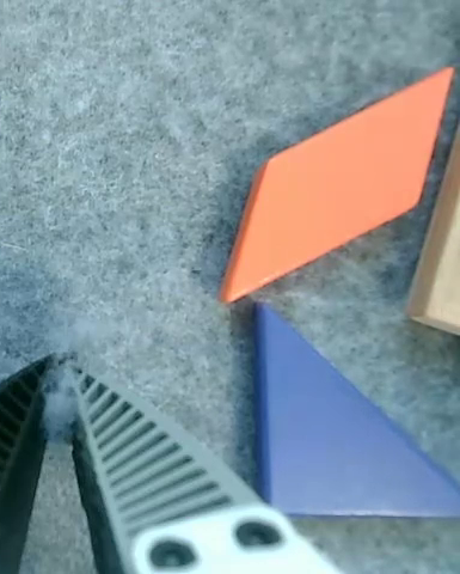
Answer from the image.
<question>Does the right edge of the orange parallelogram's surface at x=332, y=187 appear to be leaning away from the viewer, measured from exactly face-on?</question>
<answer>Yep.</answer>
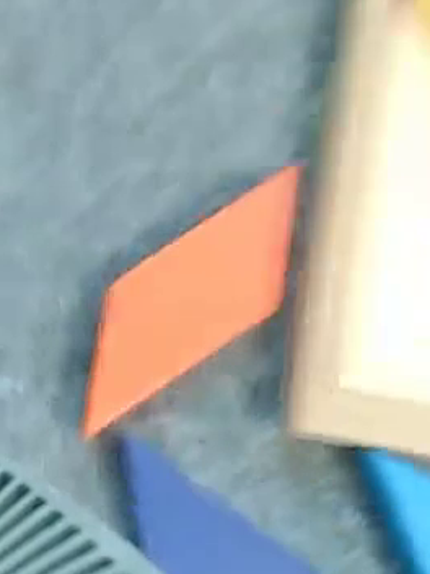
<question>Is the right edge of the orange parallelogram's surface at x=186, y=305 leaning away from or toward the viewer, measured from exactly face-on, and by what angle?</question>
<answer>Away by 13°.</answer>
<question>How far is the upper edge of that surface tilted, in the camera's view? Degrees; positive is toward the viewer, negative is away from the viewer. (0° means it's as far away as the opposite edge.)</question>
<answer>-12</answer>
